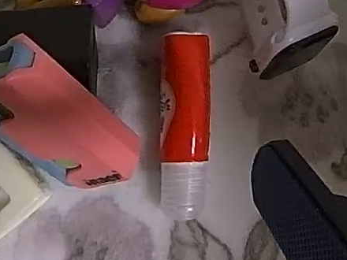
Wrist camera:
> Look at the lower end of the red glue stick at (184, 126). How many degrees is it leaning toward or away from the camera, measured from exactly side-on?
Away by 3°
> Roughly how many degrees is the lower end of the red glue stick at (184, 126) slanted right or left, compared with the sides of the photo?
Left by 3°
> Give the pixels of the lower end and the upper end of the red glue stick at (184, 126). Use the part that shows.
(177, 219) and (187, 31)
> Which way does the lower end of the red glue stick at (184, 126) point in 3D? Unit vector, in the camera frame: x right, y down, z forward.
(-0.04, 1.00, 0.05)
